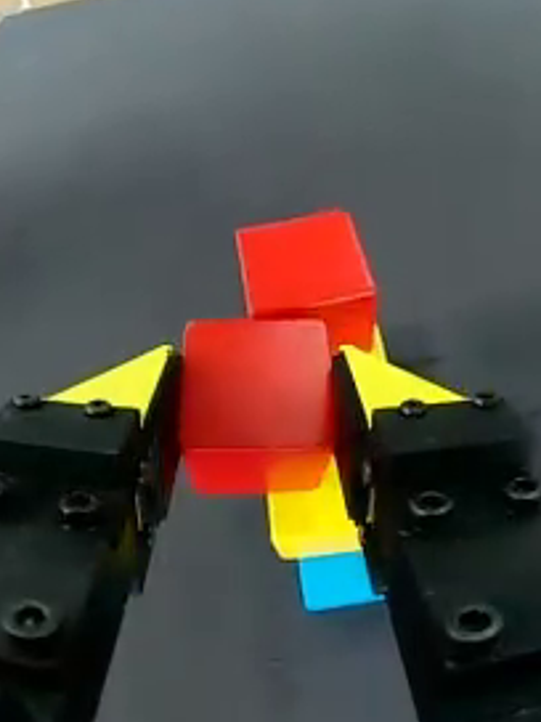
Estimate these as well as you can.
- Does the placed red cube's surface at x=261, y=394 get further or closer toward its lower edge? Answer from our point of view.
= closer
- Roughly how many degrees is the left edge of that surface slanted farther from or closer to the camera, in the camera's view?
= 2° farther
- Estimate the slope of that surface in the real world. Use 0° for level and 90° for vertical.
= 8°
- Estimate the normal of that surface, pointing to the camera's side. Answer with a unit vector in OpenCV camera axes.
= x=-0.02, y=-0.42, z=-0.91
